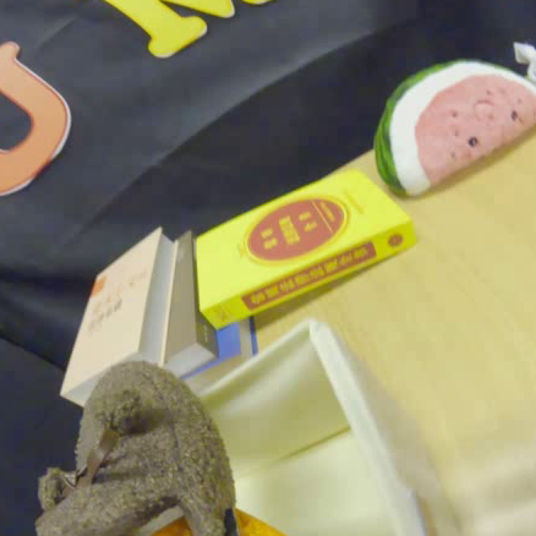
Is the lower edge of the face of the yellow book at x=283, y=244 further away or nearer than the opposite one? Nearer.
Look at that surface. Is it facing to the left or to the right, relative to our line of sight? To the left.
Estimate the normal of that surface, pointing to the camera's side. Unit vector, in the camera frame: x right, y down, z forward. [-0.40, -0.67, -0.62]
